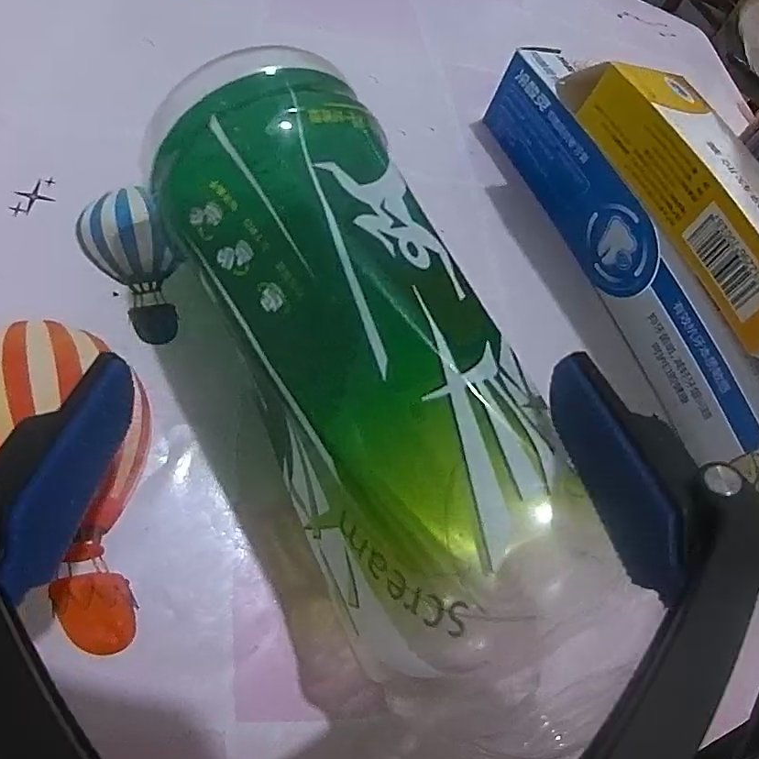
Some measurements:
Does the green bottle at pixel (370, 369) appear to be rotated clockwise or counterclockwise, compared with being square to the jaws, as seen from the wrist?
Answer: counterclockwise
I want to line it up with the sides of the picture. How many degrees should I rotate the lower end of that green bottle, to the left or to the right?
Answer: turn it to the left by 24 degrees
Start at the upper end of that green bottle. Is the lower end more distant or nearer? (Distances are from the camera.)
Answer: nearer
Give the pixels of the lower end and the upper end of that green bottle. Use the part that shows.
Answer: (509, 677) and (236, 51)
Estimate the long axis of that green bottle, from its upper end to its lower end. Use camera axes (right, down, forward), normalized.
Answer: [0.40, 0.91, -0.12]
